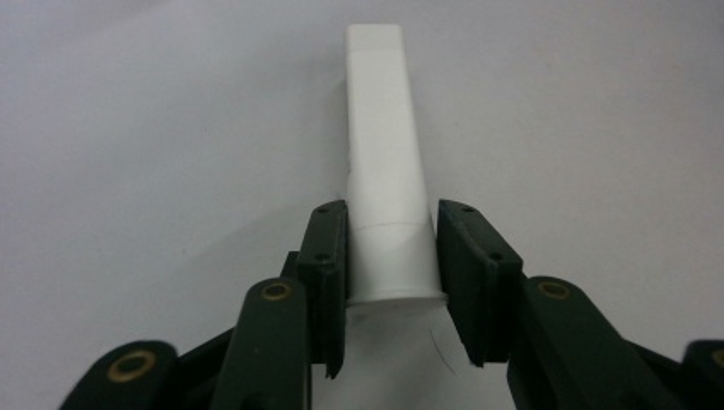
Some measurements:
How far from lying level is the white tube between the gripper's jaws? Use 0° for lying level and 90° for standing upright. 6°
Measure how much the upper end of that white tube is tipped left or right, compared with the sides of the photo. 5° left
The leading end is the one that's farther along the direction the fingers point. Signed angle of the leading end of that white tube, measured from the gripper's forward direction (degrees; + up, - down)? 47
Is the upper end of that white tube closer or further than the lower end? further
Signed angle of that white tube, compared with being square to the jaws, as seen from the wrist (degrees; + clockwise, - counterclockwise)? -5
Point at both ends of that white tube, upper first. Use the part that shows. x=372, y=22 and x=398, y=302
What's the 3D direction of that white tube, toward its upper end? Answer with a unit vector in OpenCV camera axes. (-0.05, -0.91, 0.42)
